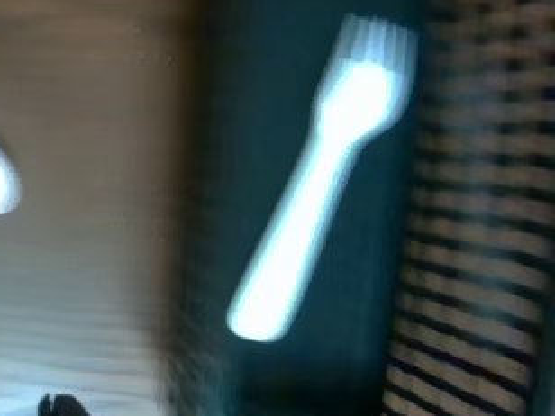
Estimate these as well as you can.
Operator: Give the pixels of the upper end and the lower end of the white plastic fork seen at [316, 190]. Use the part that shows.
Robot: [395, 22] and [245, 338]
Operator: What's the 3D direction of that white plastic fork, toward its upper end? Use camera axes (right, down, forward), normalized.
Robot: x=0.39, y=-0.92, z=0.04
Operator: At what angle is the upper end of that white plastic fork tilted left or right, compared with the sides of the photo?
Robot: 25° right.
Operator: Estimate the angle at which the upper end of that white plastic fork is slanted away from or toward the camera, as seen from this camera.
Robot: 5° away.
